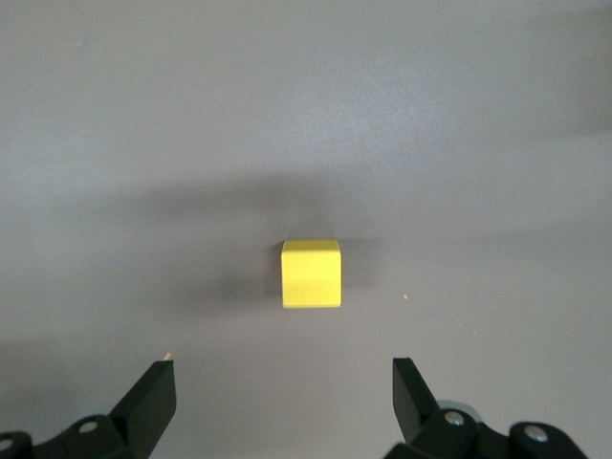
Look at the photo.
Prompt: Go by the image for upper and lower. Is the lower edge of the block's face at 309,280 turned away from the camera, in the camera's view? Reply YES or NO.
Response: YES

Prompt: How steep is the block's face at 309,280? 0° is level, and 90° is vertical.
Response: 1°

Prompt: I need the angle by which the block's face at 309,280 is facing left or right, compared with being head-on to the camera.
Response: 1° left

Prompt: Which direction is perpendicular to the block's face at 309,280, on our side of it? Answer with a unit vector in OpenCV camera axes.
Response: (-0.03, 0.19, -0.98)

